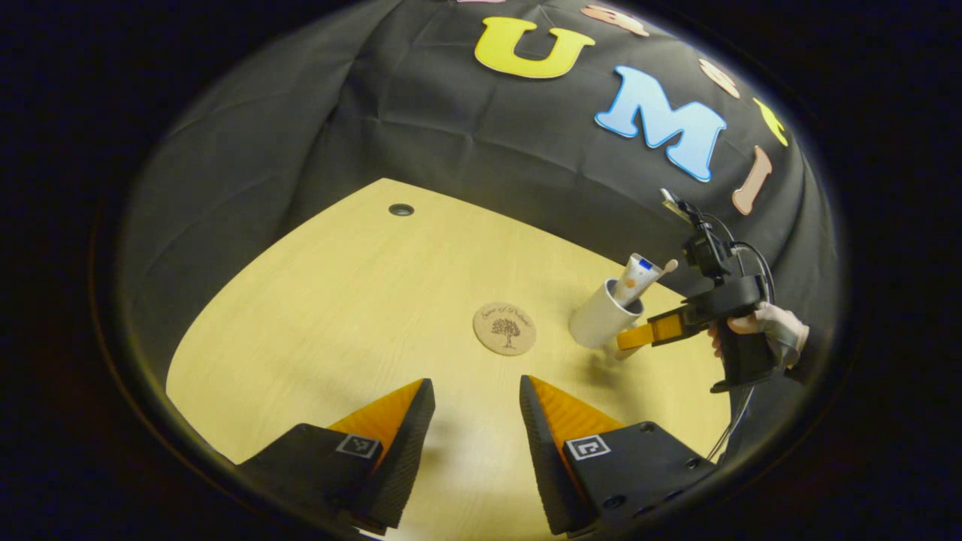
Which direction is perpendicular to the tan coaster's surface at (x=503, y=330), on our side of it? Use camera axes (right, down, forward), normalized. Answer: (0.32, -0.72, -0.62)
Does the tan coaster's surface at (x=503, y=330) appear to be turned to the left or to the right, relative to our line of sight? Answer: right
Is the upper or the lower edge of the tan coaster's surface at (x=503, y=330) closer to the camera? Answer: lower
